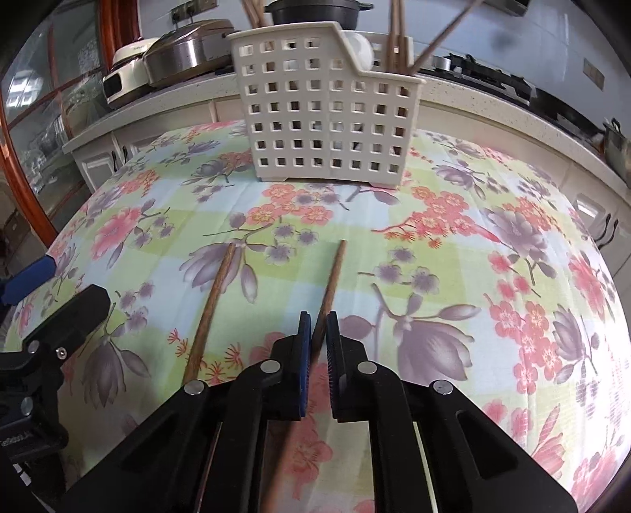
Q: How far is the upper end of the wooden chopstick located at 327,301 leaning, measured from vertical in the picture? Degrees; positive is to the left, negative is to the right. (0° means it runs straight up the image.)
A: -15
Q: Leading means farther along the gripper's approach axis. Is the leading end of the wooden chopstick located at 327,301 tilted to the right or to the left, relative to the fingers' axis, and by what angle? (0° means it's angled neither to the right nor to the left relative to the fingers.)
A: right by 17°
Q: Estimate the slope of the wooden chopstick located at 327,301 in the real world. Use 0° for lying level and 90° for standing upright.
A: 1°
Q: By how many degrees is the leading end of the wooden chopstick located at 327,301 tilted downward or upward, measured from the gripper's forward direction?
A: up by 36°
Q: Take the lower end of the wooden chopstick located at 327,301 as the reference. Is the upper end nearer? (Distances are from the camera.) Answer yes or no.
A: no
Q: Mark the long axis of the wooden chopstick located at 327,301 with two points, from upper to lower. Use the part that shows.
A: 343,239 and 310,362
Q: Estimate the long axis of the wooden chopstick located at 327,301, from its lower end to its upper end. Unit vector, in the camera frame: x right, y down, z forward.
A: x=0.25, y=-0.73, z=0.63
